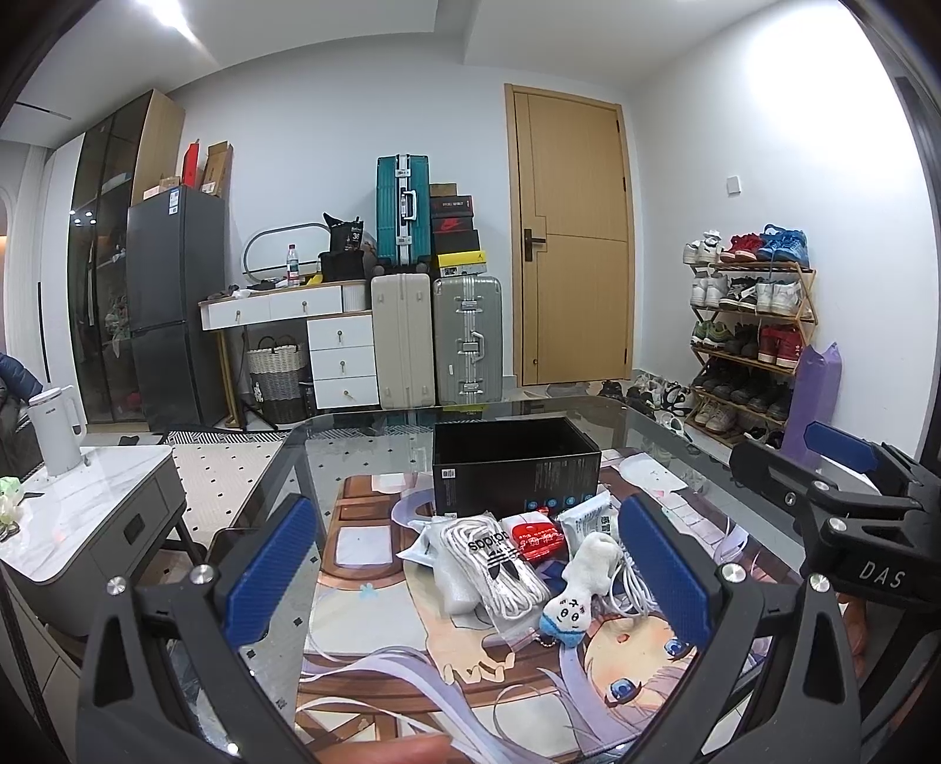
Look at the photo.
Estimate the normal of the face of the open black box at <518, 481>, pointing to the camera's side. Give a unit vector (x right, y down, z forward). [0.10, 0.22, -0.97]
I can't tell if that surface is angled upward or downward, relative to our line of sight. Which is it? Down.
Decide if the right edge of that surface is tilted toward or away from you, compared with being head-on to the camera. Away.
